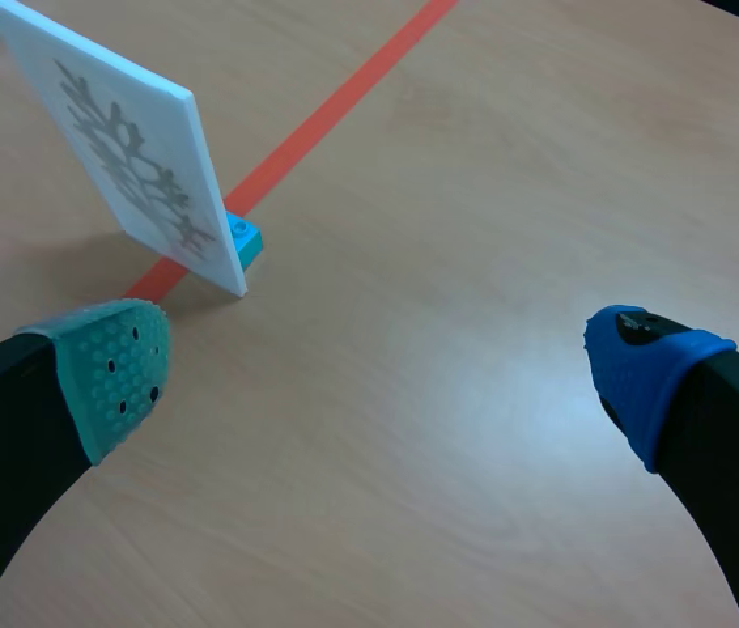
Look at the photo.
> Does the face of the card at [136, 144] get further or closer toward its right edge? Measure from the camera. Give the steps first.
Normal (right, down, forward): (-0.50, 0.76, -0.41)
Result: Closer.
